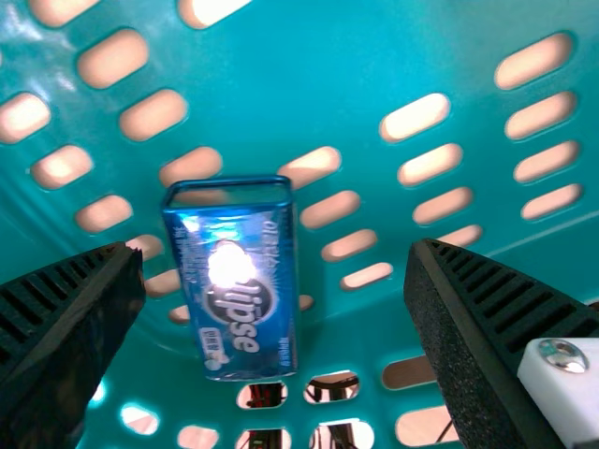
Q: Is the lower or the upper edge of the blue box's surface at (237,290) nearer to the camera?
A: Upper
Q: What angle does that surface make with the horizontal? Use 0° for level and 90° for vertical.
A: 3°
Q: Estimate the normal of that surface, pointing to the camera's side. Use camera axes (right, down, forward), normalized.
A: [0.03, 0.46, -0.89]
